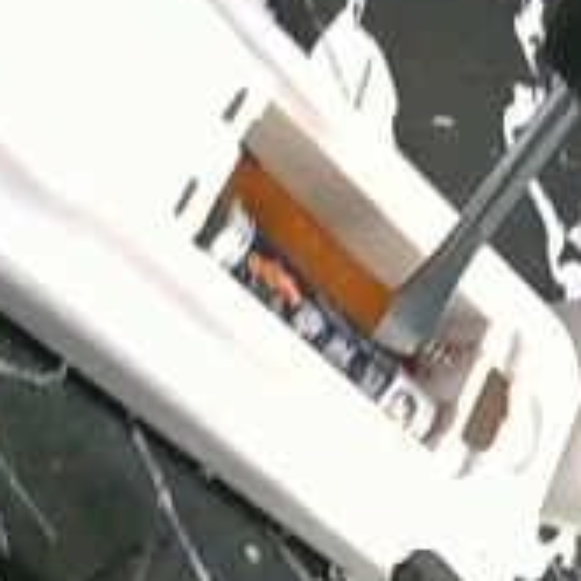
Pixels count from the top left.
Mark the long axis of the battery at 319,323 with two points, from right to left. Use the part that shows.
431,429 and 206,217
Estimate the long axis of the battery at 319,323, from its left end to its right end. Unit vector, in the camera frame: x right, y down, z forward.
x=0.64, y=0.61, z=0.47
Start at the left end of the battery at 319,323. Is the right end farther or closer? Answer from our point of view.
farther
